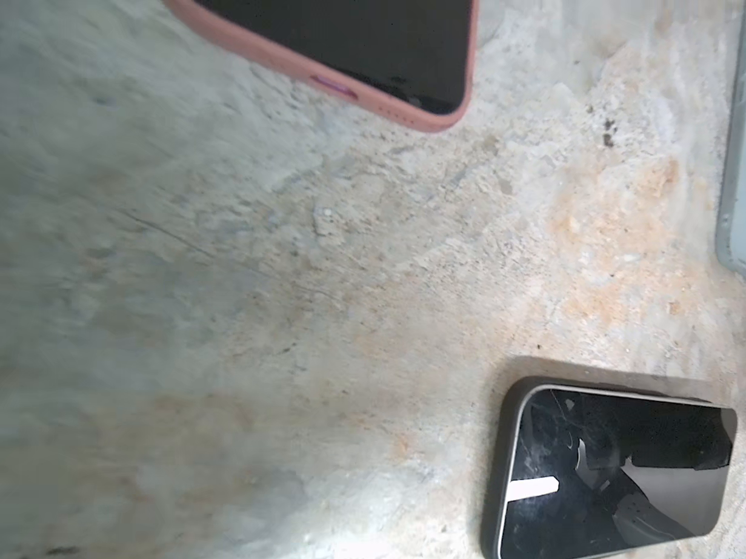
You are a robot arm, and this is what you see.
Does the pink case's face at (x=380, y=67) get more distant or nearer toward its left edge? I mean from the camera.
nearer
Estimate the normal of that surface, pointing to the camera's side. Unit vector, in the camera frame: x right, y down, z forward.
x=0.23, y=-0.03, z=-0.97
